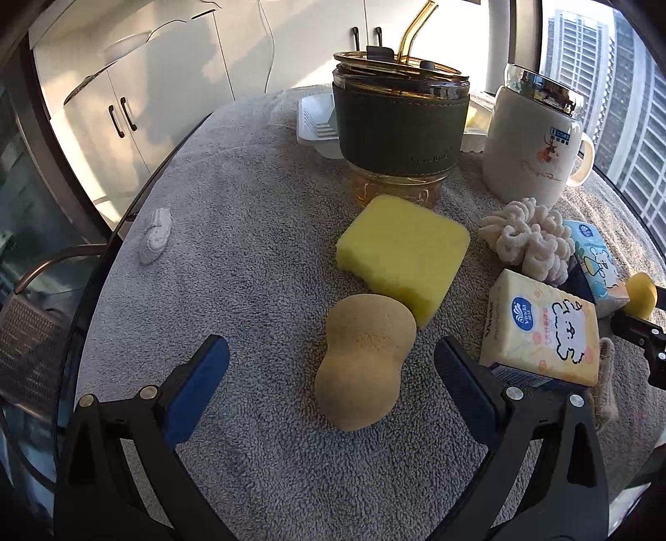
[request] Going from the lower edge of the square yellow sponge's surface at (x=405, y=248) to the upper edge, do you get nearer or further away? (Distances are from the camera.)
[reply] further away
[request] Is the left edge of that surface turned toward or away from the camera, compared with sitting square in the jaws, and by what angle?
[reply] 7 degrees away
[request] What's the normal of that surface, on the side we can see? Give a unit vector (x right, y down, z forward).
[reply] x=-0.10, y=-0.56, z=-0.82
